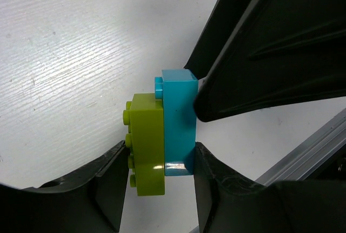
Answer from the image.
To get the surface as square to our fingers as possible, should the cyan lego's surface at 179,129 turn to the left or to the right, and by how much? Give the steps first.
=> Normal (right, down, forward): (0.08, 0.36, -0.93)
Fingers: (0.00, -0.76, 0.66)
Result: Turn it 5° left.
